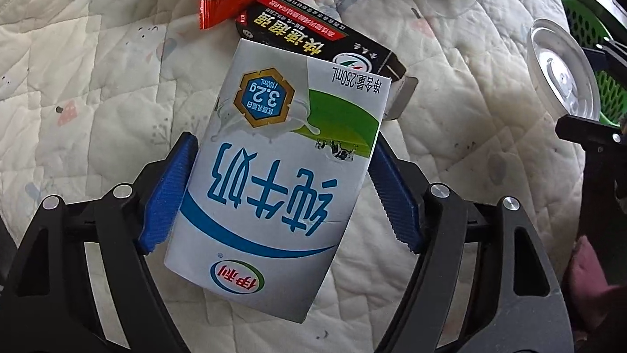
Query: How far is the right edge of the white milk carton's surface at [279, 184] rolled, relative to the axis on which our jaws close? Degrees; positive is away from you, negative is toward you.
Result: -7
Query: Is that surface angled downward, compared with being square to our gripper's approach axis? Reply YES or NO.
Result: NO
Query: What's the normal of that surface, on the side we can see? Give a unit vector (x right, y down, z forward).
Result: [0.01, 0.03, -1.00]
